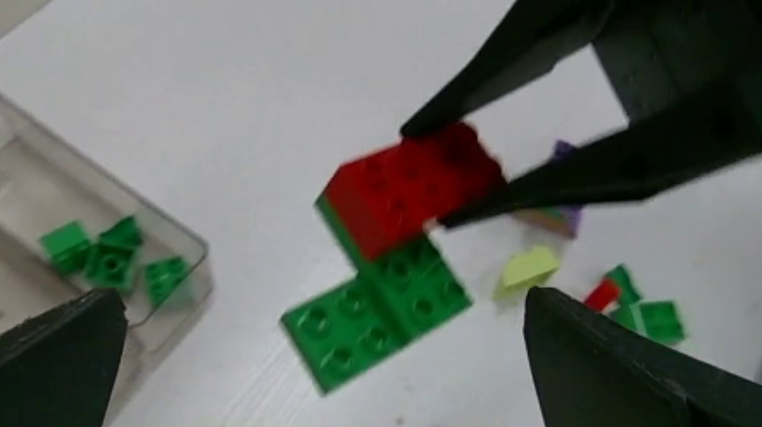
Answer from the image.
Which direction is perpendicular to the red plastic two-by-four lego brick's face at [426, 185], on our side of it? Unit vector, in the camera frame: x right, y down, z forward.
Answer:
[0.37, -0.41, -0.83]
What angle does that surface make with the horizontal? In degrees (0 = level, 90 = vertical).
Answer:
15°
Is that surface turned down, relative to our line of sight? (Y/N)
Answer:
N
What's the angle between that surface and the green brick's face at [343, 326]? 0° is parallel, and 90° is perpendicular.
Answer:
5°
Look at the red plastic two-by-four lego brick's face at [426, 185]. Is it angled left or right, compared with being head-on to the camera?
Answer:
Right
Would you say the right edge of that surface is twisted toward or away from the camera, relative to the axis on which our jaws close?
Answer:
Away from the camera
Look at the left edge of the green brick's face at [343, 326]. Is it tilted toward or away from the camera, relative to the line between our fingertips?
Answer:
Toward the camera
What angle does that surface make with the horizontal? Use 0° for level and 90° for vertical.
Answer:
11°
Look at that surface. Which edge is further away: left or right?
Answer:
The right edge
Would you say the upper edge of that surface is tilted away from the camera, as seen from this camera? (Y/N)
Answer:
Y
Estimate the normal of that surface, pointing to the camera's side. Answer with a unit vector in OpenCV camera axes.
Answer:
[0.30, -0.40, -0.87]
